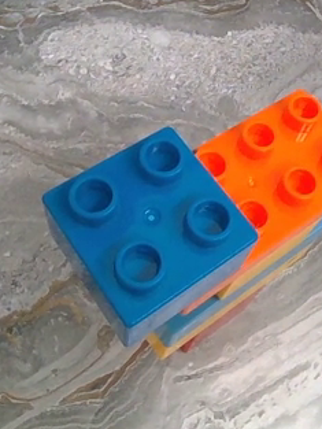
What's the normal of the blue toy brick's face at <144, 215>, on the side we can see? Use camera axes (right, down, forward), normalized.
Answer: (0.10, -0.39, -0.92)
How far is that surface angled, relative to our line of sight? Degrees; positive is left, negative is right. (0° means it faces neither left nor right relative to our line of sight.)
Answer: -4
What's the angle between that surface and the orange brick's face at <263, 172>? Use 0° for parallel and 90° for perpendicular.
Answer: 1 degree
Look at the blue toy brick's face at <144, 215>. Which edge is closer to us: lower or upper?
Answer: lower
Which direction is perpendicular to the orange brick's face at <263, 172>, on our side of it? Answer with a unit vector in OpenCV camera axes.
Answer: (0.12, -0.37, -0.92)
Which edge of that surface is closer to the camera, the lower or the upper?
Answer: lower
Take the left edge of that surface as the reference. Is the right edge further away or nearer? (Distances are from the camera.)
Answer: further away
